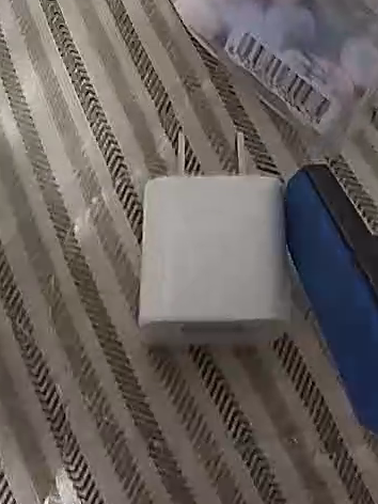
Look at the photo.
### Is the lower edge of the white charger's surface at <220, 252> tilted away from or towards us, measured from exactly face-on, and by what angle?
Towards us by 18°.

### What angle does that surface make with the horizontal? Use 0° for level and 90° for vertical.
4°.

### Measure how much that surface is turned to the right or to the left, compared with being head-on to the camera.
To the right by 5°.

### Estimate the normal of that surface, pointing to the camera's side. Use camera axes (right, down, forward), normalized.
(0.04, -0.30, -0.95)

